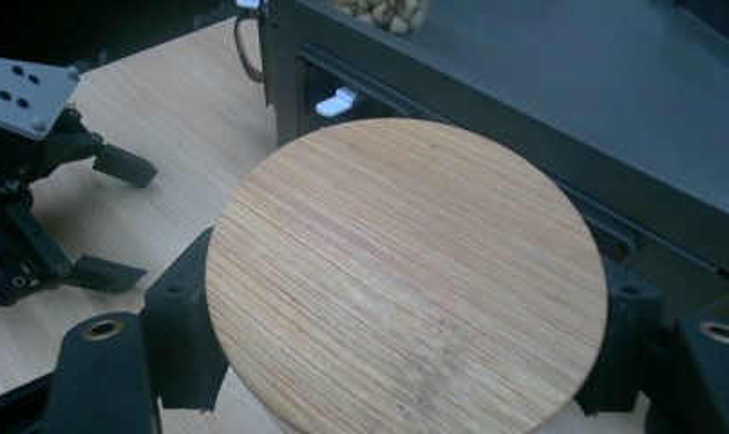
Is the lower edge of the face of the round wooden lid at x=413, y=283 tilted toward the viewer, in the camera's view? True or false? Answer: True.
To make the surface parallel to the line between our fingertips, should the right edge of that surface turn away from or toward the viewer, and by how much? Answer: Turn it away from the viewer by 3°.
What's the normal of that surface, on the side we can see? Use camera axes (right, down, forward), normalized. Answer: x=0.00, y=-0.54, z=-0.84
